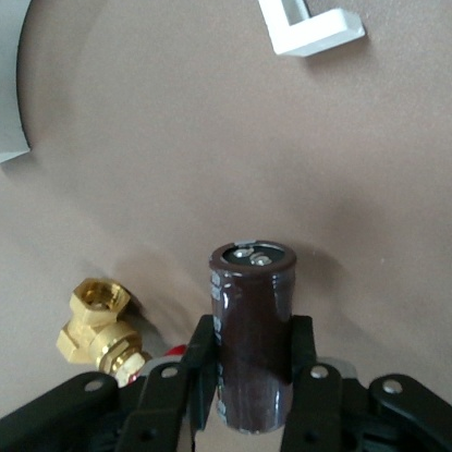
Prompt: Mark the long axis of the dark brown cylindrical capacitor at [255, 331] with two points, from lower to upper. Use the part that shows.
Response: [260, 432] and [250, 241]

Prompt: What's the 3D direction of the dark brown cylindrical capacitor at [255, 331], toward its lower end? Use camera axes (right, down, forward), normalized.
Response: x=0.07, y=0.96, z=0.26

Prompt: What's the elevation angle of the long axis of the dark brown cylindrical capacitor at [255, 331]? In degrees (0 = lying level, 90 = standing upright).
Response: 1 deg

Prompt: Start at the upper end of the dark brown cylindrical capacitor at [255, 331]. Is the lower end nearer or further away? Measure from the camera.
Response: Further away

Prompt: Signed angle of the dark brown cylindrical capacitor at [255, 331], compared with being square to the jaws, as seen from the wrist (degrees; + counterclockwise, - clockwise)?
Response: 1

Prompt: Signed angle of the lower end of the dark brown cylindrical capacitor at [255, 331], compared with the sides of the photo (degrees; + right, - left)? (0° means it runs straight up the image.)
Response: 3

